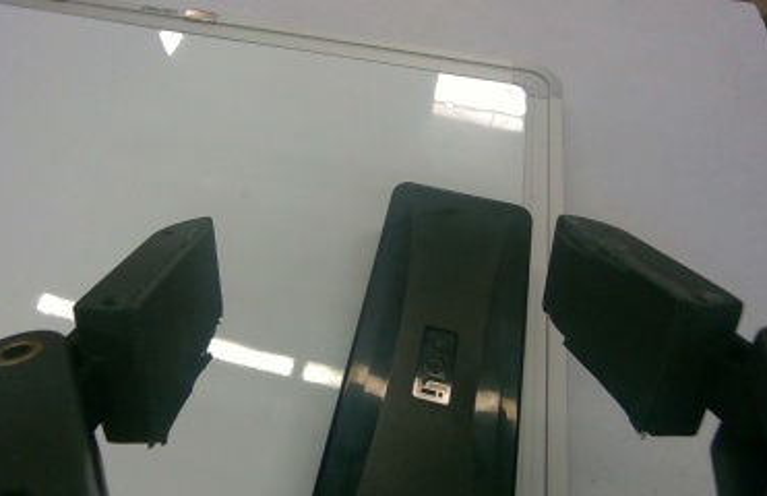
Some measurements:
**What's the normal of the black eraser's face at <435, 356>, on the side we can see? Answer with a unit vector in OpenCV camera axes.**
[0.09, -0.51, -0.85]

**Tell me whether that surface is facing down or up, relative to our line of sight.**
Up

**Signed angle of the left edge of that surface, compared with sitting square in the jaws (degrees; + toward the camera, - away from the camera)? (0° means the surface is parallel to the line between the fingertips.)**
1

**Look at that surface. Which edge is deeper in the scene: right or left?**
Right

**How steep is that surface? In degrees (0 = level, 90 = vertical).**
1°

